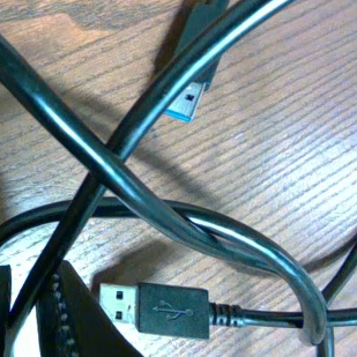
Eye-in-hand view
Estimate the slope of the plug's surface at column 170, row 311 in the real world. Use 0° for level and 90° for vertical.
18 deg
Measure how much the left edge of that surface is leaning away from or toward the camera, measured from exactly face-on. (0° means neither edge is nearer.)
25 deg toward
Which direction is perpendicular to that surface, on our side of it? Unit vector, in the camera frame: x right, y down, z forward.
[0.44, -0.07, -0.89]
